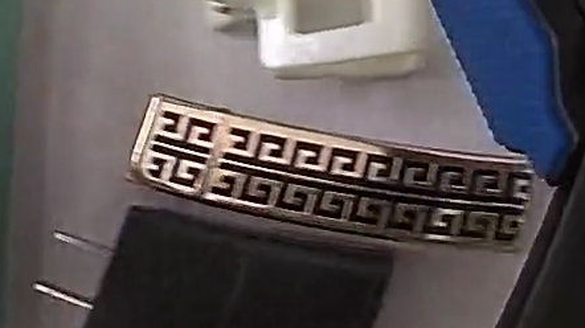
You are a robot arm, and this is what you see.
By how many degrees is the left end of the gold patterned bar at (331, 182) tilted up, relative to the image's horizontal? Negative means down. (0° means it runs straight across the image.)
11
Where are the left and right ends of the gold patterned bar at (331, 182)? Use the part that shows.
(137, 134) and (527, 210)
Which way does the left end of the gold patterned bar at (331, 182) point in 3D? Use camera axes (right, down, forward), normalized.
(-0.97, -0.26, 0.04)
